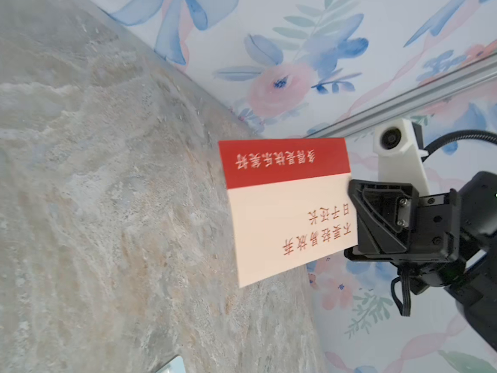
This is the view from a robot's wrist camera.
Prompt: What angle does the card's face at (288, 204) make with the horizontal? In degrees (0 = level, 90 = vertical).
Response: 28 degrees

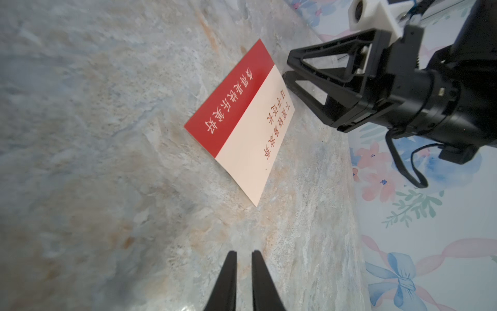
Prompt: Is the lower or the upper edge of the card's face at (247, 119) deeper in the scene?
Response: Upper

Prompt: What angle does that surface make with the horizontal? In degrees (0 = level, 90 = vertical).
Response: 1 degree

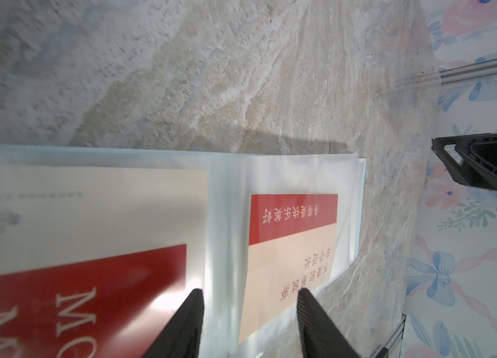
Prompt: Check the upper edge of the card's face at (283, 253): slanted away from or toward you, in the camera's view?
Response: Toward

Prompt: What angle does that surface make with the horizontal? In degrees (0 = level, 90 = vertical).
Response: 2 degrees

